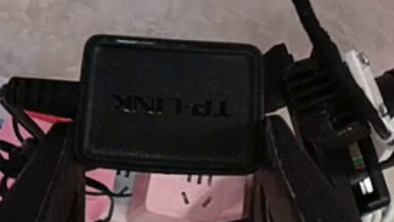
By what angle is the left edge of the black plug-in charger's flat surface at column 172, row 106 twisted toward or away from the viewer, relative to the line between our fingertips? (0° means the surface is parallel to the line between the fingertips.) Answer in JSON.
{"direction": "toward", "degrees": 1}
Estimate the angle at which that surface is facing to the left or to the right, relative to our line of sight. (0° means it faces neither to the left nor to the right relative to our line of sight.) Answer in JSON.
{"direction": "right", "degrees": 2}
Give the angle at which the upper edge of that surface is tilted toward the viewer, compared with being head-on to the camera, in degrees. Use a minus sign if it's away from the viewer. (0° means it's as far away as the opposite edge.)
-2
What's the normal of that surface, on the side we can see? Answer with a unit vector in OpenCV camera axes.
[0.08, -0.02, -1.00]
